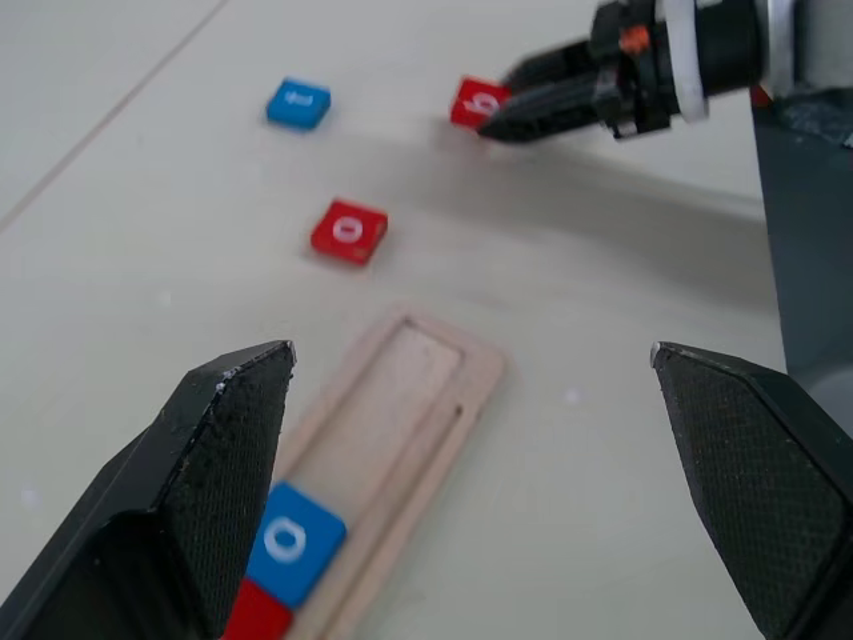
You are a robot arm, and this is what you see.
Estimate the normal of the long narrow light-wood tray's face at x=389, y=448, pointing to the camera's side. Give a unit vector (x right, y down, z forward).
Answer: x=0.12, y=-0.52, z=-0.85
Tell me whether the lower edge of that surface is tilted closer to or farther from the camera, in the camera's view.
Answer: Closer
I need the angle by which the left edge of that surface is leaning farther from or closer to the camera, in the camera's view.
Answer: Closer by 3 deg
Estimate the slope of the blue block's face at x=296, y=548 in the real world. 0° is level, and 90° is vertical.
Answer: 2 deg
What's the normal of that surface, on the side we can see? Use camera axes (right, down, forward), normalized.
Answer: x=0.12, y=-0.51, z=-0.85
